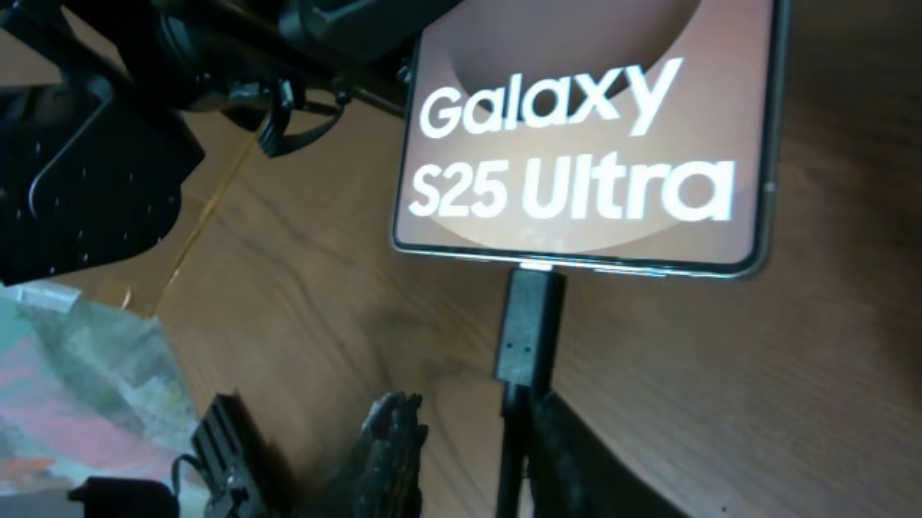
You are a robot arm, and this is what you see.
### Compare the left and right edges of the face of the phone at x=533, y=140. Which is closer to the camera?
right

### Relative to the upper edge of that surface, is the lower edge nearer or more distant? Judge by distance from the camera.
nearer

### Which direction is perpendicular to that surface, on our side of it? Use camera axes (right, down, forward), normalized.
(-0.48, -0.16, -0.86)

